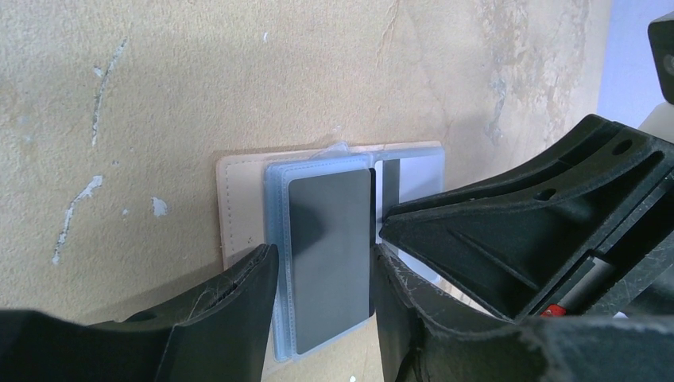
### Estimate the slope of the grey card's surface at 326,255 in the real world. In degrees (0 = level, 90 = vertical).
1 degree

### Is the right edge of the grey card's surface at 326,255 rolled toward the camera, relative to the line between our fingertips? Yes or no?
no

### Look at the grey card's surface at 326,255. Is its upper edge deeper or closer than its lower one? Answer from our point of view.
closer

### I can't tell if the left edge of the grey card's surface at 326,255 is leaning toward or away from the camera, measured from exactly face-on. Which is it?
toward

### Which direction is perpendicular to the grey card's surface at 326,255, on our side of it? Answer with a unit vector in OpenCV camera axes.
[0.64, 0.15, -0.75]

